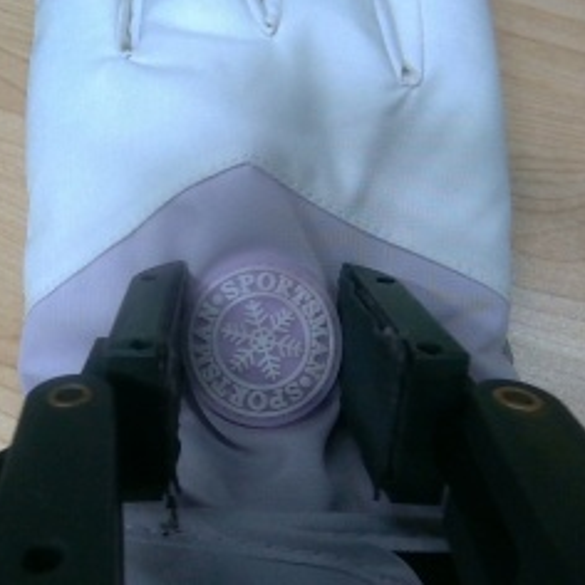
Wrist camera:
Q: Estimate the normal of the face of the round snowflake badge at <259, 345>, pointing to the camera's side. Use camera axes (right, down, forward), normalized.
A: [0.16, -0.14, -0.98]
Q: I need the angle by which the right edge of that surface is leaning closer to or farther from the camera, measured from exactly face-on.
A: 6 degrees farther.
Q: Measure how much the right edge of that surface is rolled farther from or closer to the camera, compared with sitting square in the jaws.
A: 0 degrees.
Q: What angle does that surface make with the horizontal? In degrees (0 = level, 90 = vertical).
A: 14 degrees.
